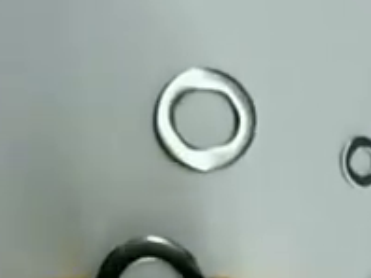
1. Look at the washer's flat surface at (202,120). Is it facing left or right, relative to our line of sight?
Right.
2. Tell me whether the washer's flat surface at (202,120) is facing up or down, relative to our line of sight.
Up.
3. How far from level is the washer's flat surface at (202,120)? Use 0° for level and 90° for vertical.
0°.
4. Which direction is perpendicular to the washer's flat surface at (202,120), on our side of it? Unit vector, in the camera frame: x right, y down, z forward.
(0.12, -0.17, -0.98)
